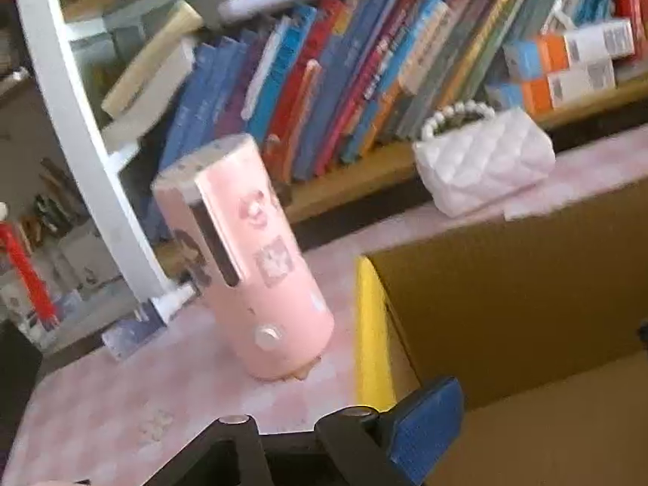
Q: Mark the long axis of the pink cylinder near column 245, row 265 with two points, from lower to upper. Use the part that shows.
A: column 304, row 374 and column 195, row 151
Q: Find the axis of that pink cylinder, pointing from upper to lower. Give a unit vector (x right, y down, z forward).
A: (0.37, 0.84, 0.39)
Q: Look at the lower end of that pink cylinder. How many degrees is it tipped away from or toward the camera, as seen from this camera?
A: 22° away
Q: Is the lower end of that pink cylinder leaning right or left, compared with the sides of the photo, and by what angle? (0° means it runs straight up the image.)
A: 26° right
